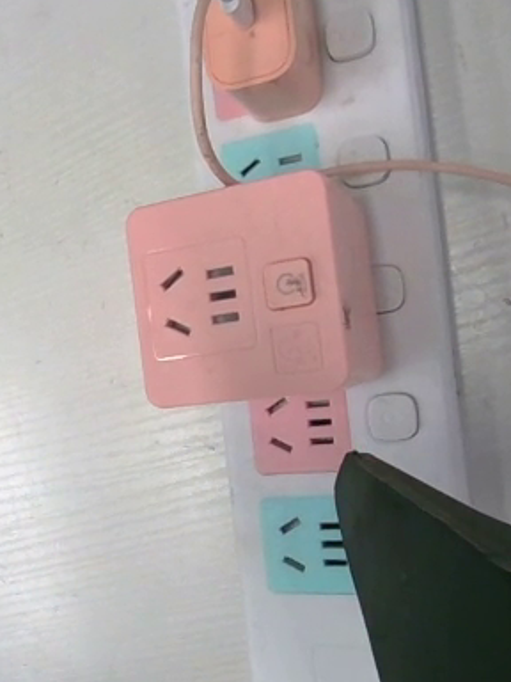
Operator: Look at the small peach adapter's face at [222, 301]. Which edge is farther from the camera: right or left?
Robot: Left.
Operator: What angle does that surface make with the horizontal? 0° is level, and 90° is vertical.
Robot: 2 deg.
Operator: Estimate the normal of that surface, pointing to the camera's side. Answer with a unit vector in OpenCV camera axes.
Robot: [-0.27, 0.02, -0.96]
